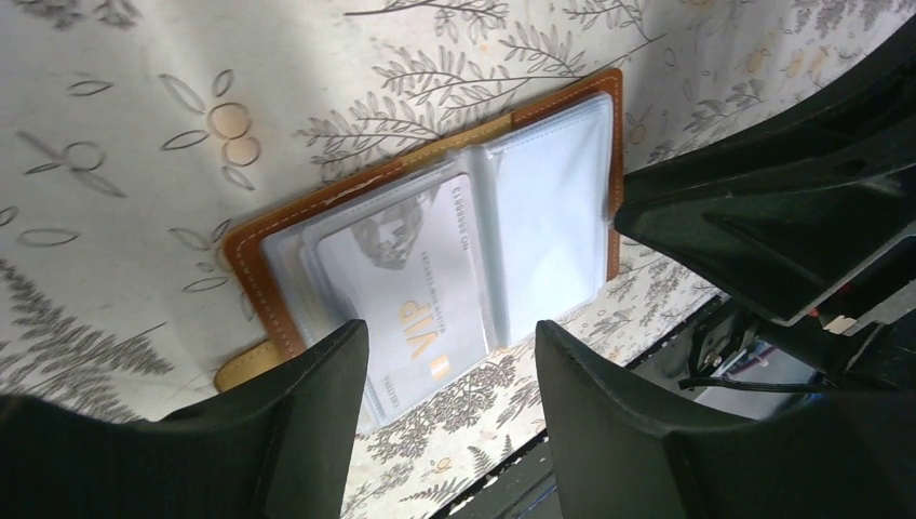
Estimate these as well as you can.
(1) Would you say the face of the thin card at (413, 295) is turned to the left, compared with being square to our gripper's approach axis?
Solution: Nope.
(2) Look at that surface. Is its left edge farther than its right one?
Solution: Nope.
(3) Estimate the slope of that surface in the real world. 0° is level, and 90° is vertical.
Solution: 4 degrees.
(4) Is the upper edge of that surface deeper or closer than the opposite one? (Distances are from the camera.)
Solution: Closer.
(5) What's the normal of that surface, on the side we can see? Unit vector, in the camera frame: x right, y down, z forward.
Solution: (0.55, 0.38, -0.75)
